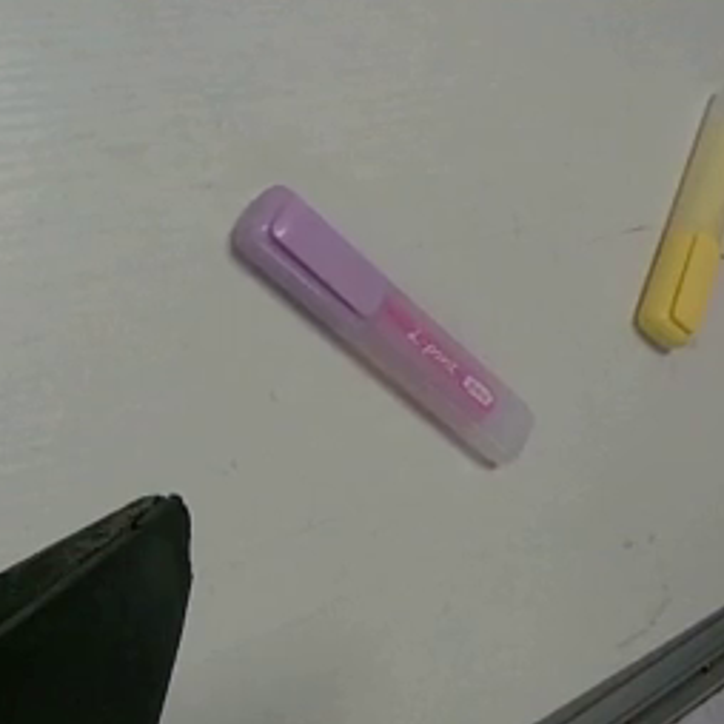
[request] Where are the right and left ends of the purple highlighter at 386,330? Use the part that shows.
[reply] 522,446 and 245,210
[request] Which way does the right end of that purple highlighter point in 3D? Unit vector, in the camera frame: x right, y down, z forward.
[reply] (0.70, 0.57, 0.43)
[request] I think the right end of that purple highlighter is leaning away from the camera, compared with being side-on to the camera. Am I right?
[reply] Yes
